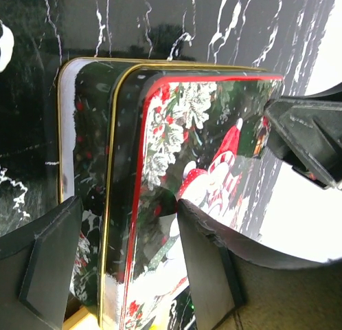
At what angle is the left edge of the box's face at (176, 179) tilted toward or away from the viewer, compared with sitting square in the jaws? Toward by 45 deg.
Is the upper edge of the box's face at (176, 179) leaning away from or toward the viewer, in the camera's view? Toward.
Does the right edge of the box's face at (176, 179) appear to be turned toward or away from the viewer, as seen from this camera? Away.
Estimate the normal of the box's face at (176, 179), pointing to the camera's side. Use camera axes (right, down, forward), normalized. [0.78, 0.35, -0.51]
